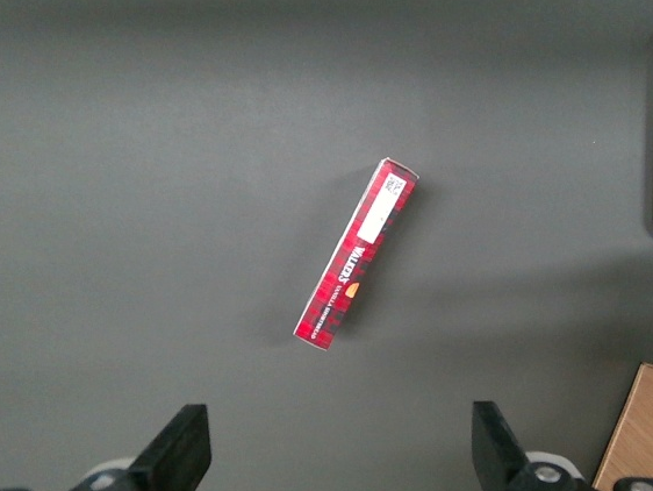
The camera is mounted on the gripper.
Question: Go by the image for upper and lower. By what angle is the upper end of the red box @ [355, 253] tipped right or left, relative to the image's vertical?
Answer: Right by 28°

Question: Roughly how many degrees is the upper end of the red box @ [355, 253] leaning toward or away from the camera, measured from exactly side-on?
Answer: Toward the camera by 13°

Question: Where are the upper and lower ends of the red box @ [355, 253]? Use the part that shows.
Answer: [402, 165] and [308, 341]

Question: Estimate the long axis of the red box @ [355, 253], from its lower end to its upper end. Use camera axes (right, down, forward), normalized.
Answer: x=0.45, y=-0.86, z=-0.23

